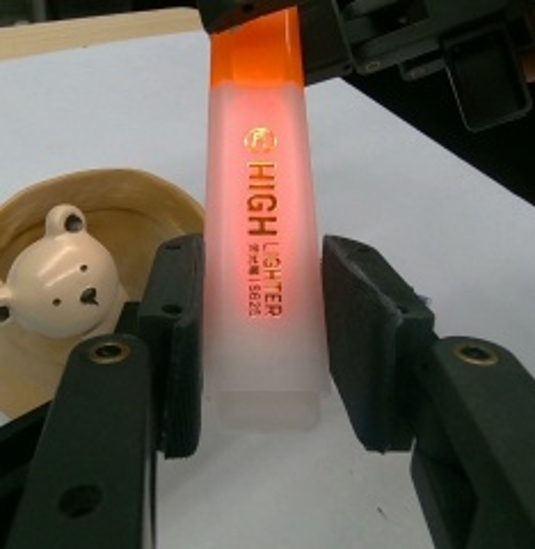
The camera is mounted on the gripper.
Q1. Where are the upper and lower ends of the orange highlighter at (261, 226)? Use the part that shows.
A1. (255, 10) and (266, 428)

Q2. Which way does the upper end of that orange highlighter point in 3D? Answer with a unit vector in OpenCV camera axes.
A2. (-0.03, -0.96, 0.28)

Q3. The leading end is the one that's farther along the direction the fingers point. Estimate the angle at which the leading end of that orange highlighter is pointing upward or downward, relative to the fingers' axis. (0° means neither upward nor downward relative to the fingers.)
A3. up by 55 degrees

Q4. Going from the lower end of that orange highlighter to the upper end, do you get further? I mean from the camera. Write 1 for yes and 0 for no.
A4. 1

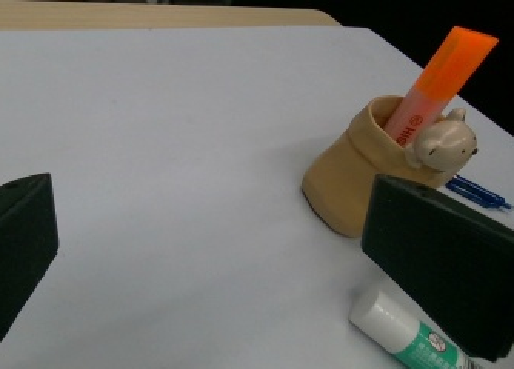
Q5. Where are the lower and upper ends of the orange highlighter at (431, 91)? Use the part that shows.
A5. (393, 141) and (479, 32)

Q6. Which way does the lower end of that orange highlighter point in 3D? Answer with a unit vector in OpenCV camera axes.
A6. (-0.40, 0.75, 0.53)

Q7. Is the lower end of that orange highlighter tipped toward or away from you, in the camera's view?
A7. away

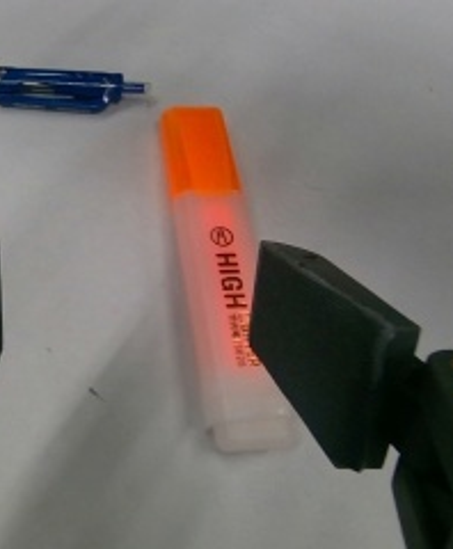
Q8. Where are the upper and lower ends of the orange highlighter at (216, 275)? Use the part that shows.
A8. (192, 103) and (240, 451)

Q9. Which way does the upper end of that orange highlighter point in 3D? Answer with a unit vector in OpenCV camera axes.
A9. (-0.13, -0.91, 0.39)

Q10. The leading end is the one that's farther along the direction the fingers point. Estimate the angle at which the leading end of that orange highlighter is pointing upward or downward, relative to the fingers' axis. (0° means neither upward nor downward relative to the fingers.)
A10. up by 47 degrees

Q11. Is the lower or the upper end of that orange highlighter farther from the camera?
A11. upper

